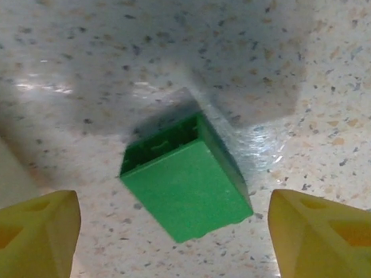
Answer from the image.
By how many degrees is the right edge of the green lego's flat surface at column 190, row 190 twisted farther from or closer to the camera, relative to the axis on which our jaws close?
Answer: 0 degrees
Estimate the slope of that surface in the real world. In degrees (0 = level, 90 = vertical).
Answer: 1 degree
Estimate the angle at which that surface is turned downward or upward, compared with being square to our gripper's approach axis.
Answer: downward by 1 degree
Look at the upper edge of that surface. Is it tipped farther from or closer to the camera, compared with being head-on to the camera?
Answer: closer to the camera
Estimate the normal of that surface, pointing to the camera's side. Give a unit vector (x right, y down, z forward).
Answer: (0.04, 0.59, -0.81)
